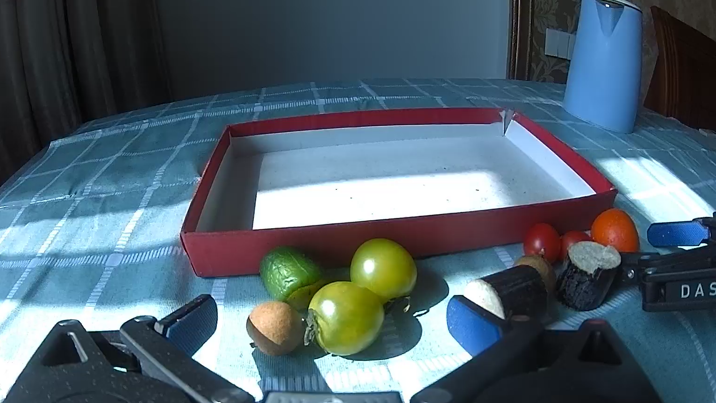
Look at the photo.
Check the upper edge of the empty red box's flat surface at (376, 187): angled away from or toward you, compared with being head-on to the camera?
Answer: away
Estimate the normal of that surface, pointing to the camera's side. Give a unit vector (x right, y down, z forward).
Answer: x=0.01, y=-0.83, z=-0.55
